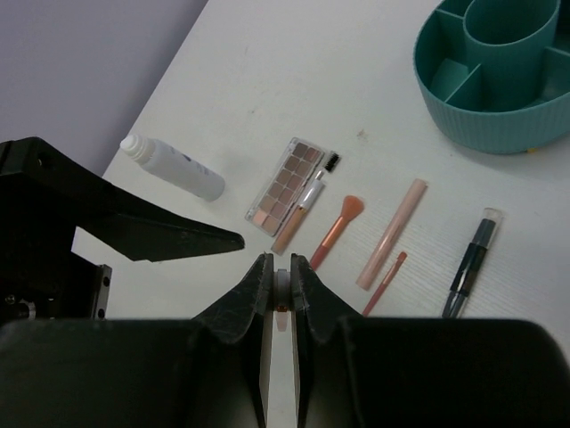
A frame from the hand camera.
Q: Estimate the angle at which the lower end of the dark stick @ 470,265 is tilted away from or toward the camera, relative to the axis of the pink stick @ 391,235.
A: 0 degrees
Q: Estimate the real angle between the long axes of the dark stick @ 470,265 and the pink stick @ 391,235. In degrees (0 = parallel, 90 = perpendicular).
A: 6 degrees
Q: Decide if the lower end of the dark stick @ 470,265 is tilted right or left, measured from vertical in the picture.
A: left
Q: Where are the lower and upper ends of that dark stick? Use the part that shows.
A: 446,319 and 494,209
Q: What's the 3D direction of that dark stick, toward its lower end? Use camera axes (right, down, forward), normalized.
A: (-0.43, 0.90, -0.07)
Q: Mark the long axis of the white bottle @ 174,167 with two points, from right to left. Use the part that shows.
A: 222,192 and 122,139
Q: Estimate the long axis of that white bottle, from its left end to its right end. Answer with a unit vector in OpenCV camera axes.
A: (0.52, 0.30, 0.80)
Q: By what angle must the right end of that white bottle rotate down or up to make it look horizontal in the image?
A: turn it 28 degrees up
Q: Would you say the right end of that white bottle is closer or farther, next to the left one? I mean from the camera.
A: farther
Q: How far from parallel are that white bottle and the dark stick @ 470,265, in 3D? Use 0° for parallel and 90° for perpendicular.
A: 90 degrees
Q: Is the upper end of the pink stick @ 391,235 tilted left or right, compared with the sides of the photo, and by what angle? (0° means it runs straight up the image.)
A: 30 degrees right
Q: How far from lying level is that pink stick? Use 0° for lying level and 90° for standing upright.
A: 0 degrees
